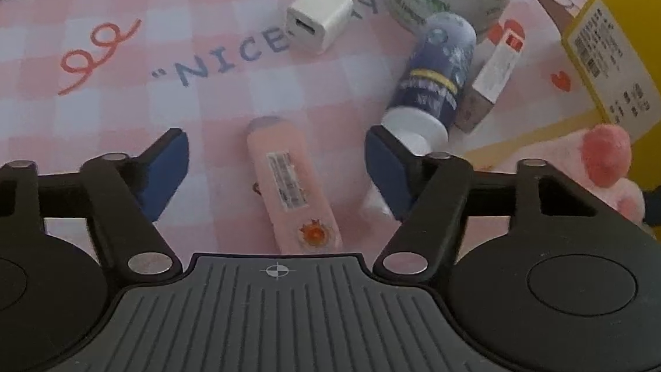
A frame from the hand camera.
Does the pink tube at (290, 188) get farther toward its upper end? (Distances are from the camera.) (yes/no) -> yes
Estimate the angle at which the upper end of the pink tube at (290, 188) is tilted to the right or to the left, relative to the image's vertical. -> 20 degrees left
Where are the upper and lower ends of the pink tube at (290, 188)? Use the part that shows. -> (265, 116) and (316, 261)
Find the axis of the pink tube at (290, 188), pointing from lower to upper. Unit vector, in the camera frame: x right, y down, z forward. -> [-0.35, -0.86, 0.38]
